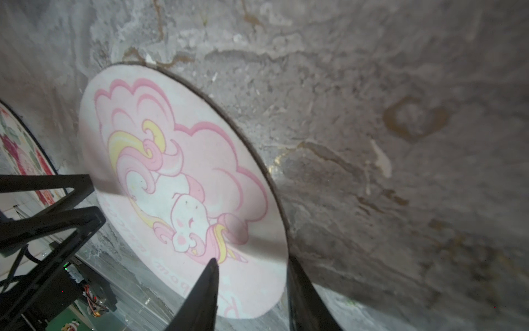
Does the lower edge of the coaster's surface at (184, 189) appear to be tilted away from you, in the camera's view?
yes

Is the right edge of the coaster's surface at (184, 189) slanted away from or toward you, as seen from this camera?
toward

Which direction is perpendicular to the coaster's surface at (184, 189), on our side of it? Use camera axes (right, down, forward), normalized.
[-0.40, 0.40, -0.83]

